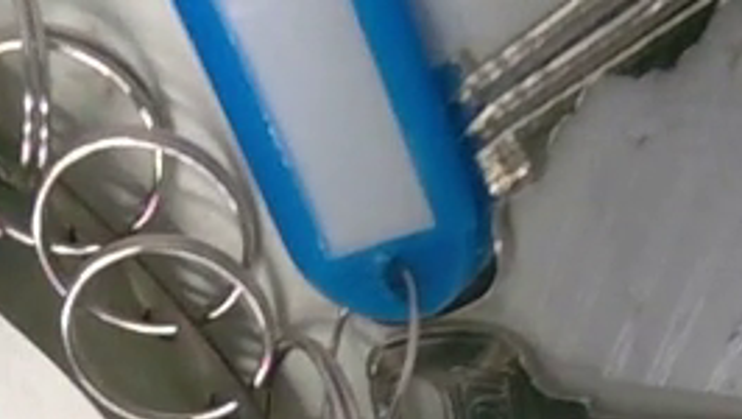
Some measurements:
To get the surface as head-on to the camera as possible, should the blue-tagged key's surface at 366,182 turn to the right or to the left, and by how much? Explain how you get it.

Normal (right, down, forward): [-0.52, 0.39, -0.76]
Result: turn it right by 34°

